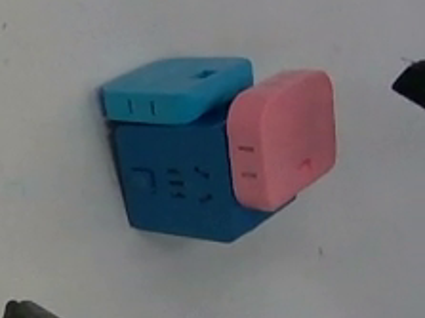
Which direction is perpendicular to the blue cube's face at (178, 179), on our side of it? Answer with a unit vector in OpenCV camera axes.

[-0.50, 0.33, -0.80]

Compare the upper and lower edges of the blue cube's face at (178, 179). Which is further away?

Lower.

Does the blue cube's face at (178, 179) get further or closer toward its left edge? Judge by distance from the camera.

Further.

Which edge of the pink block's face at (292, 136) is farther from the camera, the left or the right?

Right.

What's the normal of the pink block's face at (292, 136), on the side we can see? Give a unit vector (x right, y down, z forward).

[0.85, 0.07, -0.53]

